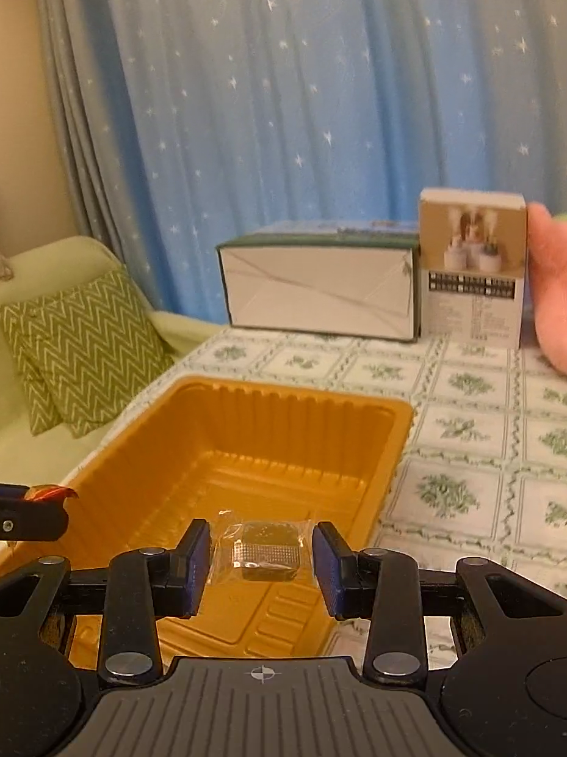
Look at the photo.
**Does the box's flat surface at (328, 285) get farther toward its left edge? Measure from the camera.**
yep

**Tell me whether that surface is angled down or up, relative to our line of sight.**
down

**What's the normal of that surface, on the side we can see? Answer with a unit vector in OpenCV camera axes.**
x=-0.41, y=0.42, z=-0.81

